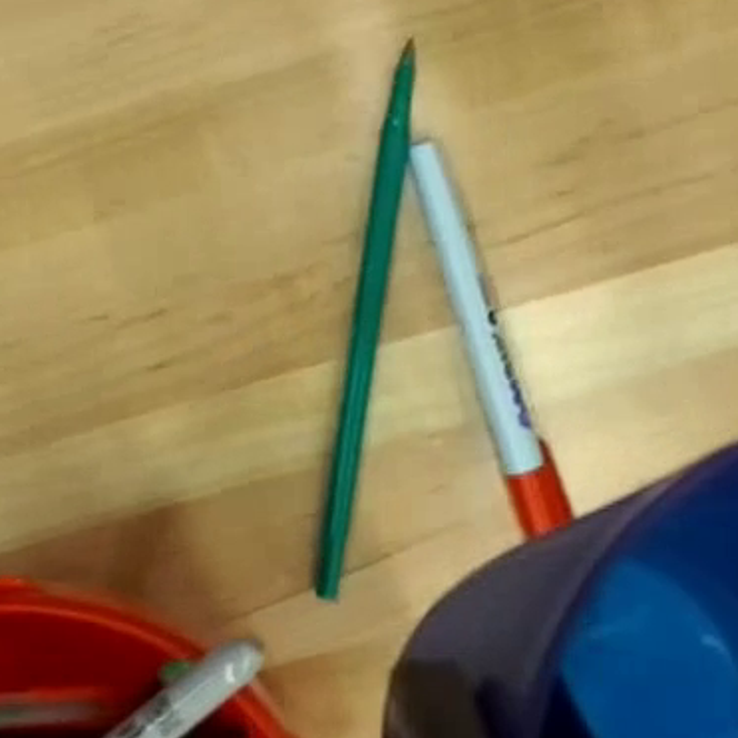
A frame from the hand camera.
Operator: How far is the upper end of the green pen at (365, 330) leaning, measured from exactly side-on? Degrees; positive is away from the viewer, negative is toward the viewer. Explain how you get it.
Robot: Ends: upper (409, 40); lower (324, 599)
Axis, lower to upper (right, down, forward): (0.14, -0.99, -0.04)
Result: -1
